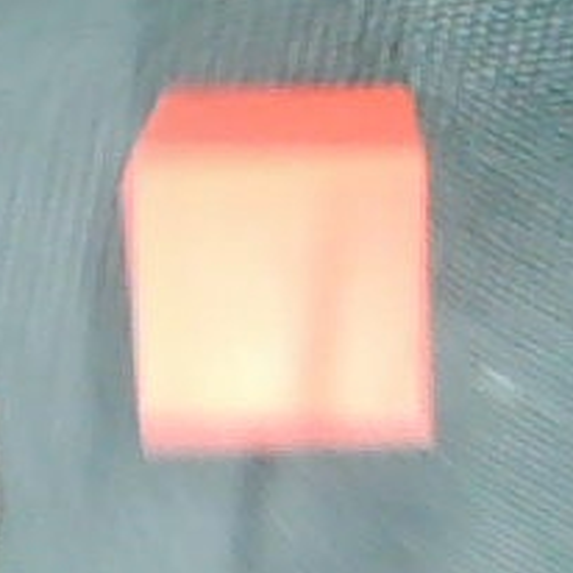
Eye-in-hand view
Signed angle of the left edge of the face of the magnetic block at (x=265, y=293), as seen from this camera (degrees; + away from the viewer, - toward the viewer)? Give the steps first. Normal (right, down, forward): x=-0.05, y=0.33, z=-0.94
Result: 4
